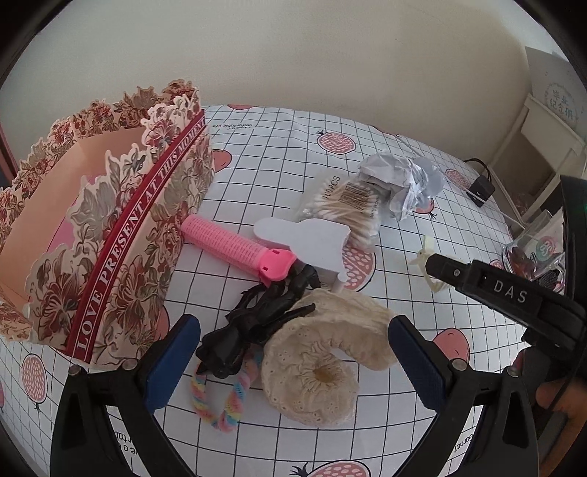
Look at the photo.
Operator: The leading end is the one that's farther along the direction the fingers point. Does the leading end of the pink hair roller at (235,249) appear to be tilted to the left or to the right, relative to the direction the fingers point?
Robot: To the left.
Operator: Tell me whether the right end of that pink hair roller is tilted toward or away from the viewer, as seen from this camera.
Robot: Toward the viewer.
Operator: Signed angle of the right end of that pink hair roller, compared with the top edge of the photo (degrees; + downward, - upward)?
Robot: 27
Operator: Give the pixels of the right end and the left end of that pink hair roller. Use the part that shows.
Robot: (288,275) and (182,222)
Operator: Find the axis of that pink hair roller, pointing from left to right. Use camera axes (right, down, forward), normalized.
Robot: [0.90, 0.40, -0.20]
